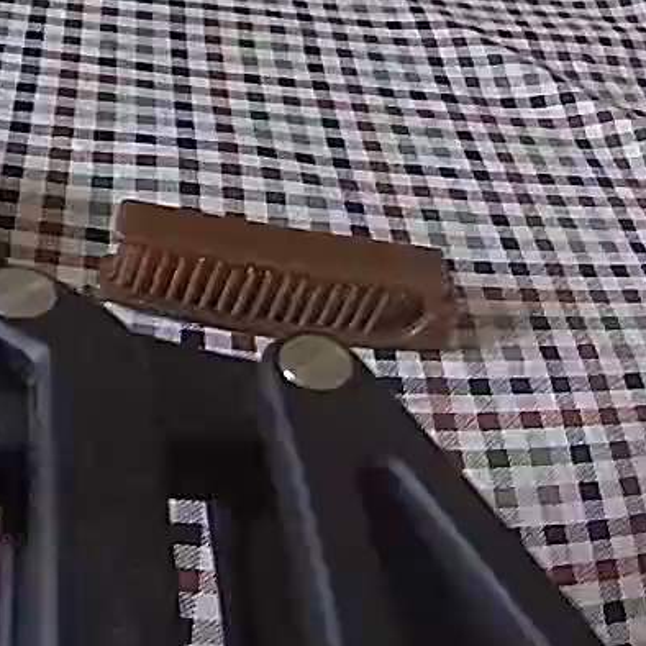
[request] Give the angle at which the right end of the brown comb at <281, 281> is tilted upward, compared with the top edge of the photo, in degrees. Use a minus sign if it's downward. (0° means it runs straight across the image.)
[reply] -8
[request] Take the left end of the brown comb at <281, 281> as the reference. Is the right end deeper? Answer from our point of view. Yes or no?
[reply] Yes.
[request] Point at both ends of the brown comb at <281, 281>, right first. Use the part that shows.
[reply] <457, 302> and <104, 252>
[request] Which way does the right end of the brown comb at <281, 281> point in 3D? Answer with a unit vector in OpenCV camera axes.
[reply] [0.96, 0.18, 0.23]
